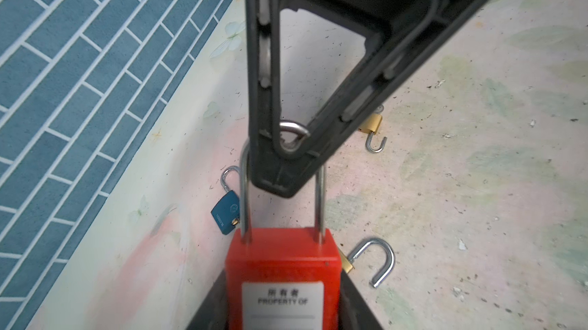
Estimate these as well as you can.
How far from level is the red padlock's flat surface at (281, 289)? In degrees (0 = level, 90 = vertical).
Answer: 44°
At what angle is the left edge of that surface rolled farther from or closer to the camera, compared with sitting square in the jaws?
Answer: 0°
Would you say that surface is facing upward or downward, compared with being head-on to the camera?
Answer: Down
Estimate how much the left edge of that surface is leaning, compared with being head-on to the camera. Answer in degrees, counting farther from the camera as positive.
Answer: -1
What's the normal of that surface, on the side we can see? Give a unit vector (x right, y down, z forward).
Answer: (0.06, 0.15, -0.99)
